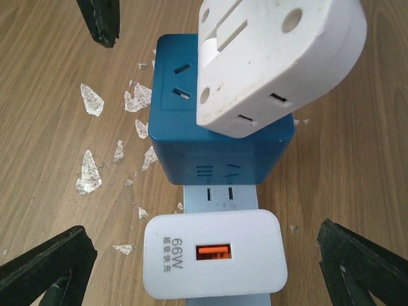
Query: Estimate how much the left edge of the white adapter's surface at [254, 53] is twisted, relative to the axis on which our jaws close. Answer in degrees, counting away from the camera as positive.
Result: 57
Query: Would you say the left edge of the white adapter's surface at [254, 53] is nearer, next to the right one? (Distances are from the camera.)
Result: Nope.
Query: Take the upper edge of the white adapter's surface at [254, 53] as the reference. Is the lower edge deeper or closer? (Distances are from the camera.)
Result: Closer.
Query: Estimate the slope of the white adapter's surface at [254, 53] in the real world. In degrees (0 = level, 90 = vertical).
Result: 59°.
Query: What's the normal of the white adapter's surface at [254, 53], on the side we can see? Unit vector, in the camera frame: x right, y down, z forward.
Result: x=-0.85, y=-0.20, z=-0.49
